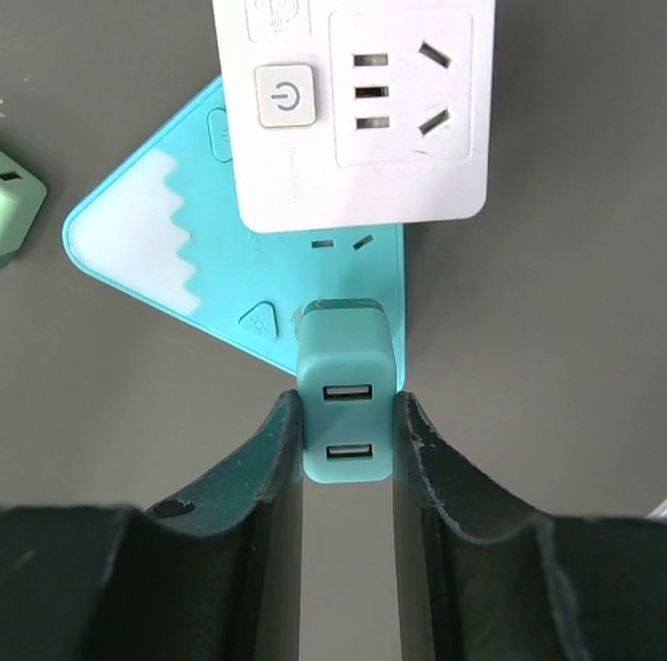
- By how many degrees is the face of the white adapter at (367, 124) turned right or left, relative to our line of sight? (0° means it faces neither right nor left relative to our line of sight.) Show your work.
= Normal (right, down, forward): (0.07, 0.41, -0.91)
Result: 7° right
